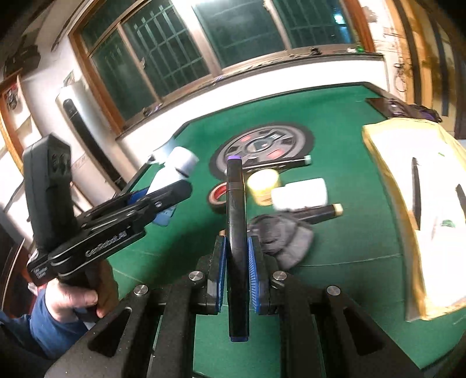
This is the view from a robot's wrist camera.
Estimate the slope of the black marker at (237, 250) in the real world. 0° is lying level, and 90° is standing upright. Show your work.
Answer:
Ends: lower (239, 342); upper (235, 156)
Axis, upper to lower (right, down, forward): x=0.01, y=0.85, z=-0.52
Up: x=-0.37, y=-0.71, z=-0.60
Result: 18 degrees
